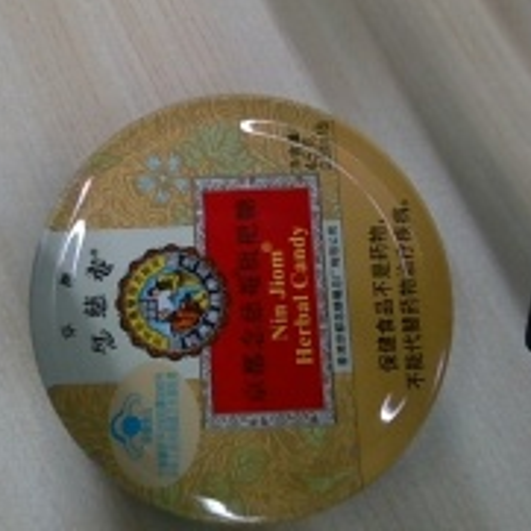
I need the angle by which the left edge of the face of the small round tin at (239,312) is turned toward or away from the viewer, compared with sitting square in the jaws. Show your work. Normal (right, down, forward): (0.16, -0.03, -0.99)
Line between the fingertips: (0.99, 0.00, 0.14)
Result: 1 deg toward the viewer.
